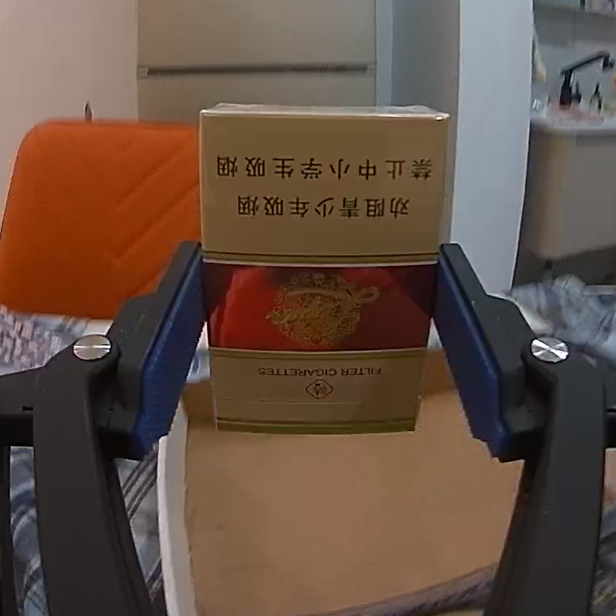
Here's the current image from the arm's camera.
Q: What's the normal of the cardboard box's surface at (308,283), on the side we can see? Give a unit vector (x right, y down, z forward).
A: x=-0.02, y=0.36, z=-0.93
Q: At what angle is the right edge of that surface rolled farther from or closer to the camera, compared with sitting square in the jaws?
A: closer to the camera by 1 degree
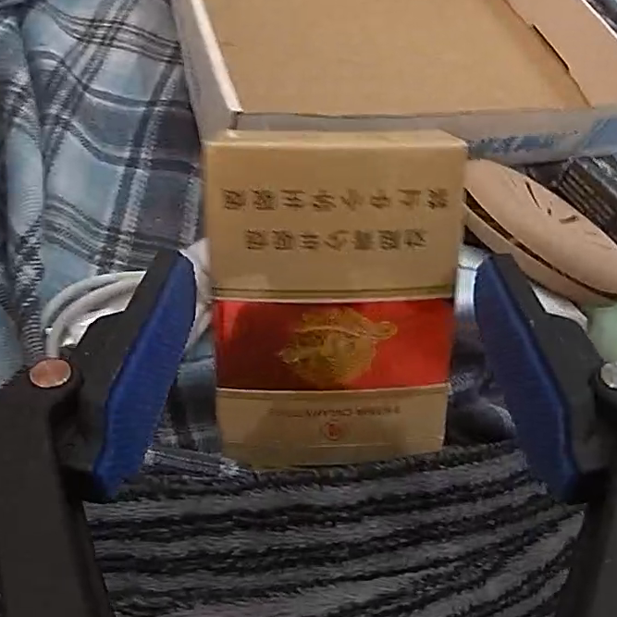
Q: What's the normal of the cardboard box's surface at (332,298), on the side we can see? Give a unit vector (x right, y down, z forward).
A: x=0.05, y=0.44, z=-0.90
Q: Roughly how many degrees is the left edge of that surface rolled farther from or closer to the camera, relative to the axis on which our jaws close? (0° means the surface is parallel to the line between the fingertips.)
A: closer to the camera by 4 degrees
